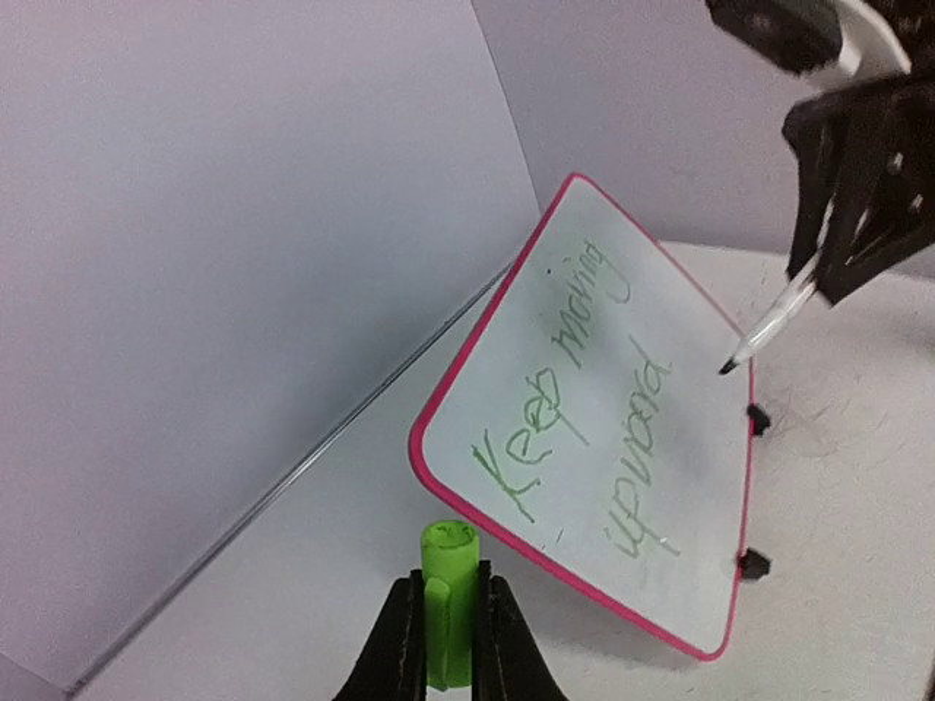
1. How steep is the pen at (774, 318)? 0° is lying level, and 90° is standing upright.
18 degrees
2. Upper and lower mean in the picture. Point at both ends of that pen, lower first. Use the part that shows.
(722, 375) and (824, 259)
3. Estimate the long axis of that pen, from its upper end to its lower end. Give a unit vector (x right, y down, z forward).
[-0.74, 0.67, 0.06]
